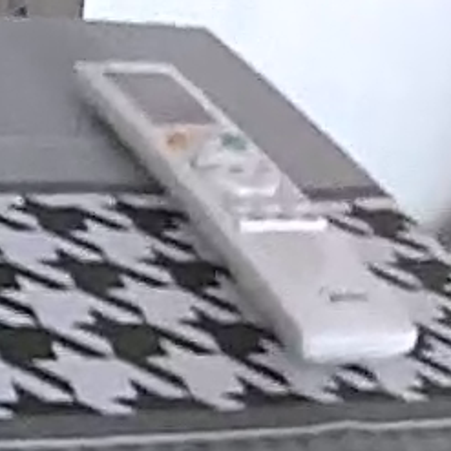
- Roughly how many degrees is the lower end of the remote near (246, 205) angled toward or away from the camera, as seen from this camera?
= Toward by 49 degrees.
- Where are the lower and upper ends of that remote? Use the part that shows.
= (383, 377) and (95, 45)
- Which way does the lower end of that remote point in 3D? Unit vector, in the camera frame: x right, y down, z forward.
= [0.45, 0.51, -0.73]
